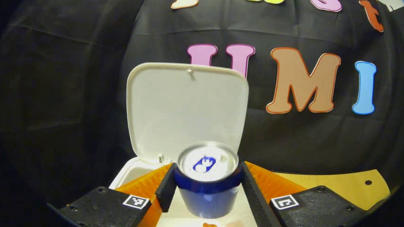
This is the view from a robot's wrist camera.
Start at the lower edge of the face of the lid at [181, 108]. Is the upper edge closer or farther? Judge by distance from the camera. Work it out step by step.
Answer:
Normal (right, down, forward): (0.00, 0.34, -0.94)
Result: closer
